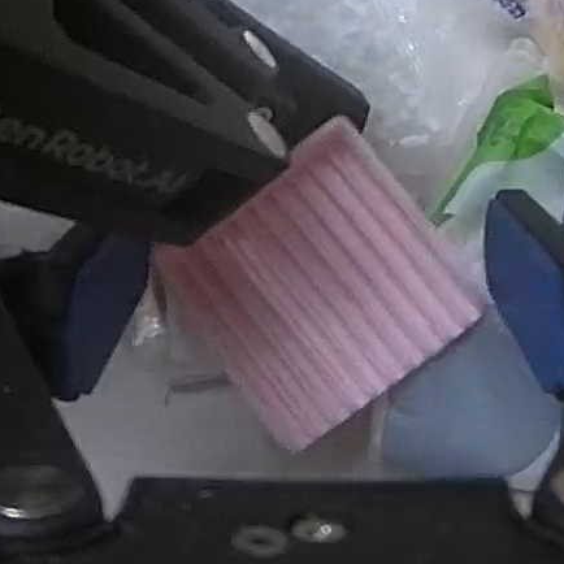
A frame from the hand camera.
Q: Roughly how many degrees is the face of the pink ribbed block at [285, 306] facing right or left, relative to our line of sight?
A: Left by 1 degree.
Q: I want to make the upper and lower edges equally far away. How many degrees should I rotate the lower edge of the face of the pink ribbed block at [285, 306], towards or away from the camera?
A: Turn it away from the camera by 2 degrees.
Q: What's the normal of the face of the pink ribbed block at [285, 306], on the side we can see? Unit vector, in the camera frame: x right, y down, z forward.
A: [-0.02, -0.06, -1.00]
